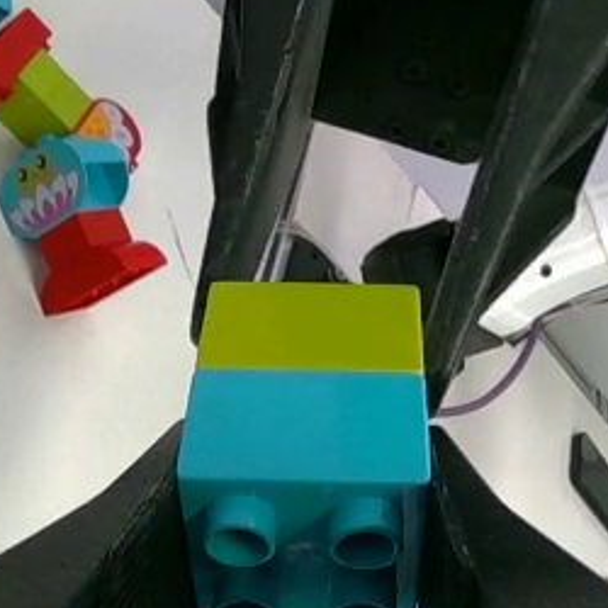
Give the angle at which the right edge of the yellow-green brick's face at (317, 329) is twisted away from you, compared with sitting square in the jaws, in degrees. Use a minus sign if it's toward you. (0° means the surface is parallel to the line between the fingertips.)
1

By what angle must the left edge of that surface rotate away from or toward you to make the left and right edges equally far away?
turn it toward me by 1 degree

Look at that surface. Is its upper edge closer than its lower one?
no

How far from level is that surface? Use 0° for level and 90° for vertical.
54 degrees

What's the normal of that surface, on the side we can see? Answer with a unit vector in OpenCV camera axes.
[-0.02, -0.76, -0.65]

